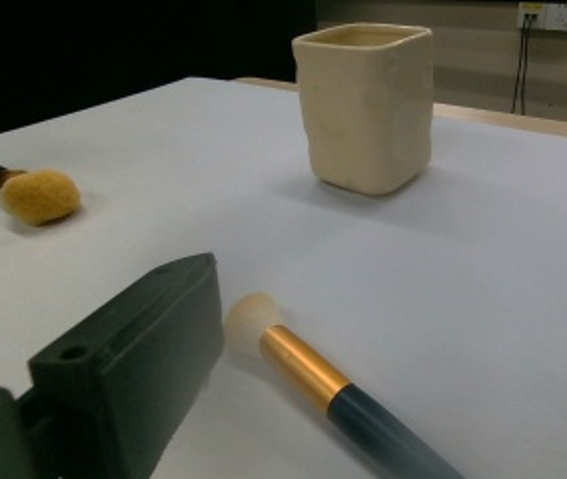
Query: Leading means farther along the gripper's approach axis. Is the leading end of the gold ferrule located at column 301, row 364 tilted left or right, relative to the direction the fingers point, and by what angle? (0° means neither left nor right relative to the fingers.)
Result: left by 49 degrees
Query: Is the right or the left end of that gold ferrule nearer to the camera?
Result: the right end
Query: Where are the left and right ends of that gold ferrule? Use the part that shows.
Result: column 266, row 332 and column 337, row 396
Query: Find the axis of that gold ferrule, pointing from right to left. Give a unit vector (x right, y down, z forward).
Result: [-0.59, -0.42, 0.69]
